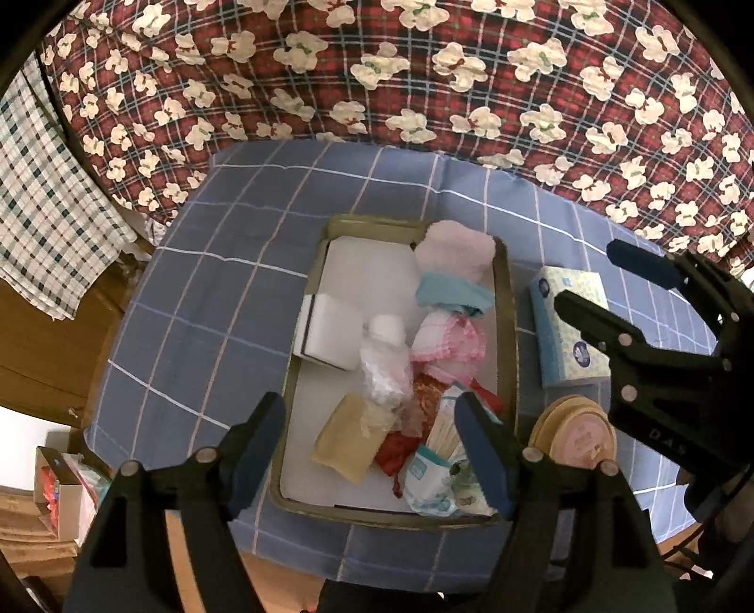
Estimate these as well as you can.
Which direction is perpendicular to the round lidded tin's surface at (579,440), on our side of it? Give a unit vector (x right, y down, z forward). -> (0.03, -0.43, -0.90)
